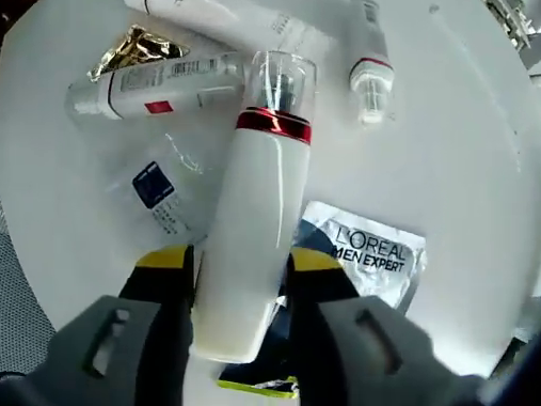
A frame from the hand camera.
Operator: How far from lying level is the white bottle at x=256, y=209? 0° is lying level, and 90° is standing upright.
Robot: 0 degrees.
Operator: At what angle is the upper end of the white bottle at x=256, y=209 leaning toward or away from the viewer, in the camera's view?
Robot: 0 degrees.
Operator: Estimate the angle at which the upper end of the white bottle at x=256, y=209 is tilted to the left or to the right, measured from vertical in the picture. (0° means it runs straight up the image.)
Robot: Right by 12 degrees.
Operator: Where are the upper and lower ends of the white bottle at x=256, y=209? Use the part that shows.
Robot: x=285, y=53 and x=219, y=361
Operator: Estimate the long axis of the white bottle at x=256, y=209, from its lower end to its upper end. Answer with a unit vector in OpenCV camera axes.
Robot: (0.19, -0.98, 0.04)
